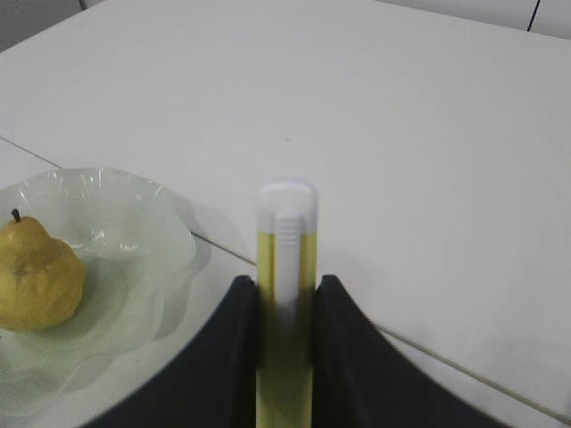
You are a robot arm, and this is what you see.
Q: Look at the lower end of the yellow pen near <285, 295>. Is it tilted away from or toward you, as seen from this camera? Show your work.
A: Ends: lower <282, 427>; upper <289, 180>
Axis, upper to lower (right, down, forward): (-0.03, 0.98, 0.19)
Result: away from me
